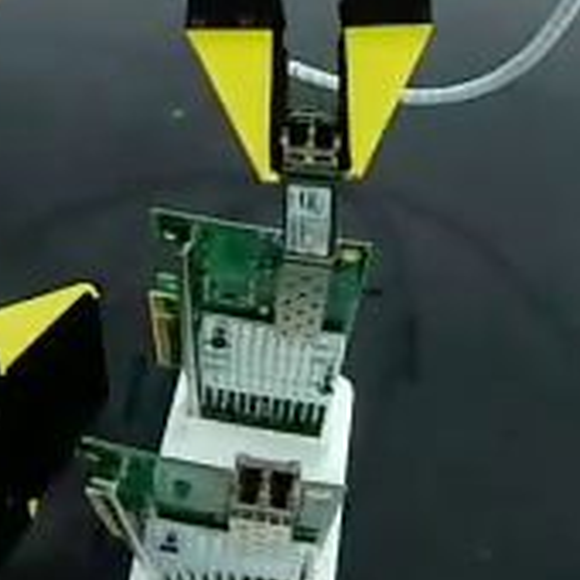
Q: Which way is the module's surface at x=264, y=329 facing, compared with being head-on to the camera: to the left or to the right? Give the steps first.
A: Normal (right, down, forward): [-0.13, 0.76, -0.64]
Result: left
